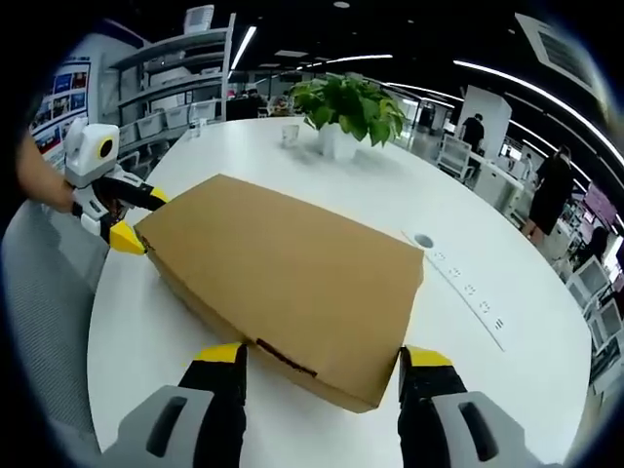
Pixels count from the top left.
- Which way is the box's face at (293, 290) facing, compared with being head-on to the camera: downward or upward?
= up
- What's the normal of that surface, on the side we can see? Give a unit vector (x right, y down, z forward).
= x=0.08, y=-0.78, z=-0.62
